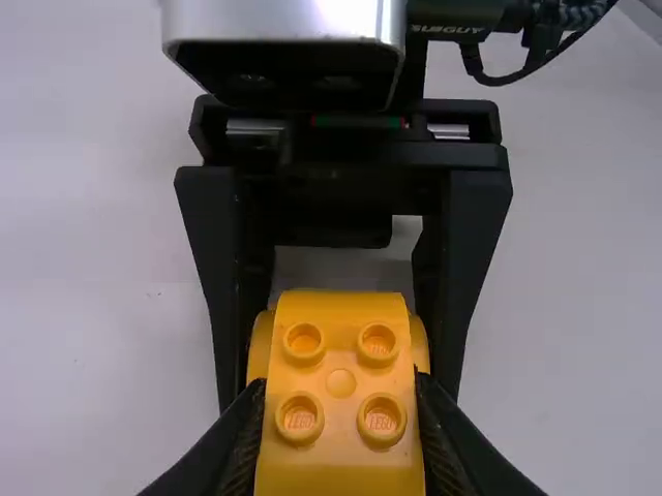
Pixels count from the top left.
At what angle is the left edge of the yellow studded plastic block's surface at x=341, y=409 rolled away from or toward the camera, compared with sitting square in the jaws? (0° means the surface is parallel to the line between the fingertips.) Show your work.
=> Normal (right, down, forward): (-0.01, -0.60, -0.80)
Line between the fingertips: (1.00, -0.01, -0.03)
Result: 1° toward
